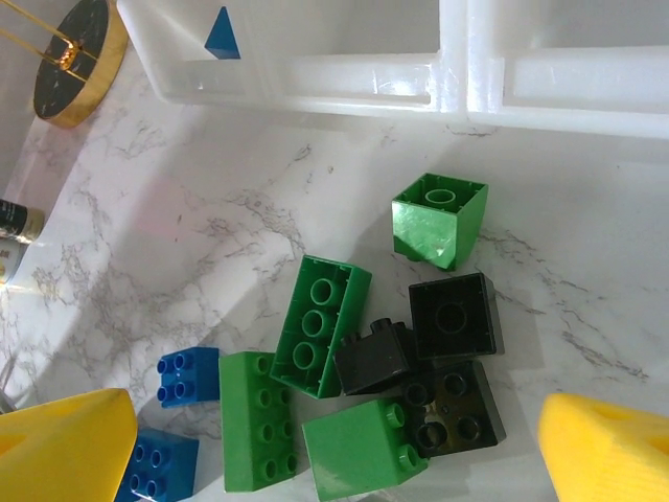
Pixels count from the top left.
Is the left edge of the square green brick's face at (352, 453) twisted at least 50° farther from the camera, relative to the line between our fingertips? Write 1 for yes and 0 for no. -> 0
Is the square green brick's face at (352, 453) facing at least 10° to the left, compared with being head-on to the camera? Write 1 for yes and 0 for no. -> 1
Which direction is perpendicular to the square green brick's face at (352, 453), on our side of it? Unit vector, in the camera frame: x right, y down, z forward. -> (-0.52, -0.22, -0.83)
